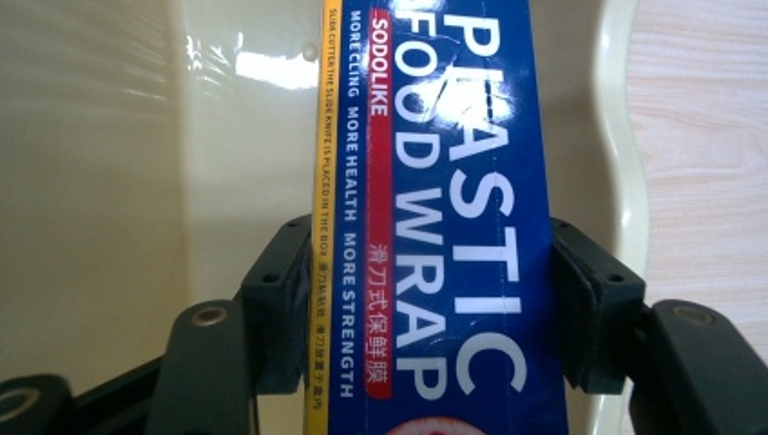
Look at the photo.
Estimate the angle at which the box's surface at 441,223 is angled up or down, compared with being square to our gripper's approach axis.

up by 28 deg

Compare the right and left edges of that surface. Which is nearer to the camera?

left

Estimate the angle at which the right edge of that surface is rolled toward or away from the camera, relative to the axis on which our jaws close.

away by 5 deg

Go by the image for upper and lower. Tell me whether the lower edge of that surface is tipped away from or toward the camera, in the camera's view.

toward

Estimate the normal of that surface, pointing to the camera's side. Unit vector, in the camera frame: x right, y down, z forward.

(0.08, -0.18, -0.98)

